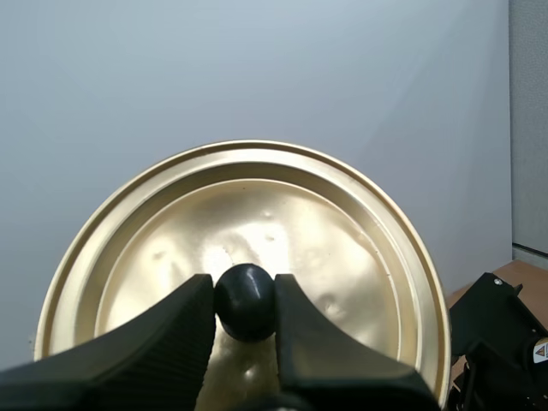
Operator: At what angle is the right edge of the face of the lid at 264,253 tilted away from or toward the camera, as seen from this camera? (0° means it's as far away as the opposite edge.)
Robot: 3 degrees toward
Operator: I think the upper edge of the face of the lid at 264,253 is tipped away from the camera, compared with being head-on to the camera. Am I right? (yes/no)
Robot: Yes
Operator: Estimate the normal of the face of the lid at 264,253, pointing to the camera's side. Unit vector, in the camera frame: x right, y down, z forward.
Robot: [-0.01, -0.36, -0.93]
